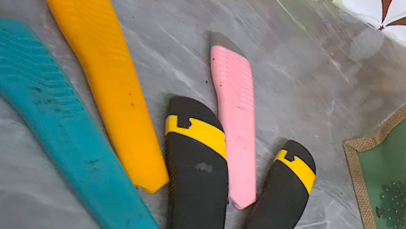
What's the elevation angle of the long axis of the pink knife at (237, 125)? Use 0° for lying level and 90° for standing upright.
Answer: 3 degrees
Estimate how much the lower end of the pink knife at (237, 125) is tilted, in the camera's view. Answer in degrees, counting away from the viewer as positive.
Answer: -36
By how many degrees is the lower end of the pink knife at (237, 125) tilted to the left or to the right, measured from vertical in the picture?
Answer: 6 degrees to the right
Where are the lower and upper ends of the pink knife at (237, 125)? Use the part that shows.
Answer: (246, 208) and (227, 33)
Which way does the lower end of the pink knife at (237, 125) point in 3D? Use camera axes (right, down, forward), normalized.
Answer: (0.00, 0.81, -0.58)
